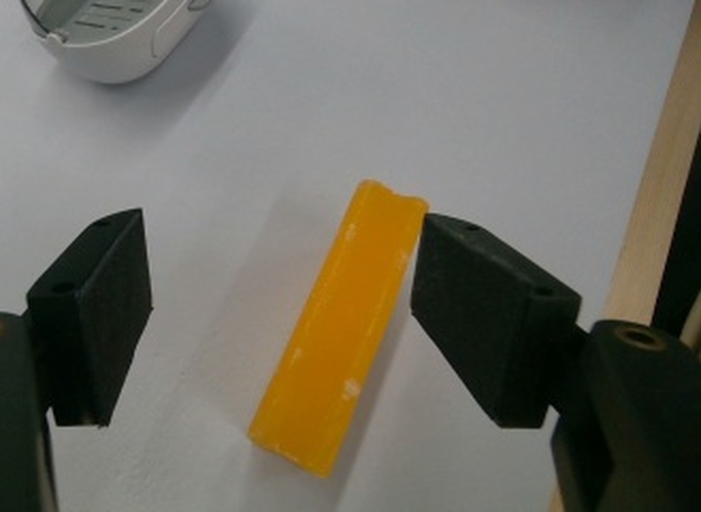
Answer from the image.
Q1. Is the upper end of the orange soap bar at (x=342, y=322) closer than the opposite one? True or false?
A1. false

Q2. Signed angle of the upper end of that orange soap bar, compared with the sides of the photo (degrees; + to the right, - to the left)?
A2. 20

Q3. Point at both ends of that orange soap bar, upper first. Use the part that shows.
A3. (x=391, y=187) and (x=291, y=462)

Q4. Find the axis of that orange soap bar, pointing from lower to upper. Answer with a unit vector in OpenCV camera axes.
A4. [0.31, -0.84, 0.45]

